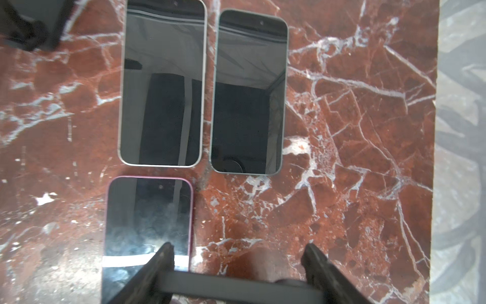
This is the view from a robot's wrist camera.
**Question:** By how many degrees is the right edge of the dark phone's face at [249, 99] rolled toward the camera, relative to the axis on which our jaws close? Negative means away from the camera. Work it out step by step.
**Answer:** Normal (right, down, forward): x=0.18, y=-0.02, z=-0.98
Line between the fingertips: x=1.00, y=0.00, z=0.05
Result: -8

